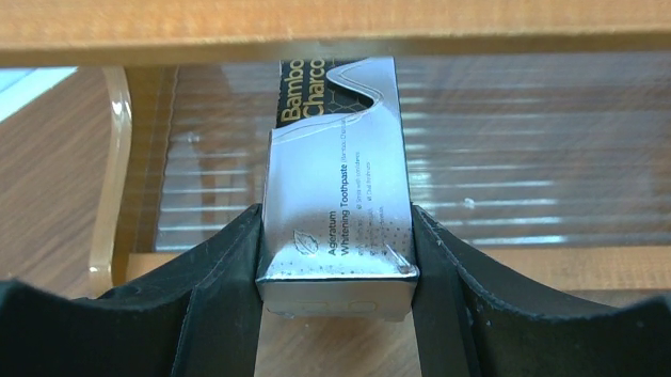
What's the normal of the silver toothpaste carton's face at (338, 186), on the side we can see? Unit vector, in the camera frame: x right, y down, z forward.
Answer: (0.01, -0.48, -0.88)
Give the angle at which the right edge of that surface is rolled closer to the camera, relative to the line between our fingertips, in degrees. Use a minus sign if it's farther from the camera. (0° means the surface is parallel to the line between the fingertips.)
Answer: -1
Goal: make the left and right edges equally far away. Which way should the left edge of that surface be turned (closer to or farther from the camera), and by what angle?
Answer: Turn it farther from the camera by 1°
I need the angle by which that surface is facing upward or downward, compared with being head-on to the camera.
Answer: Up by 29°
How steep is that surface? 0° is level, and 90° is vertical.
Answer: 12°
